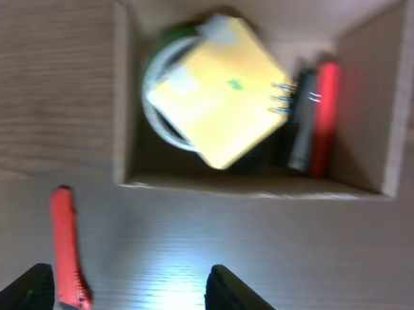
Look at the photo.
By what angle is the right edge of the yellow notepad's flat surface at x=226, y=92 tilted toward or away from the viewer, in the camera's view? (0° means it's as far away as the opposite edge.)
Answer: 7 degrees away from the viewer
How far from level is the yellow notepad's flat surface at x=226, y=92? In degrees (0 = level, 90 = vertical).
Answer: 1 degree
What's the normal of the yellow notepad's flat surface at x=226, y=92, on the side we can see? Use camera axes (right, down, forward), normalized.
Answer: (0.08, 0.04, -1.00)
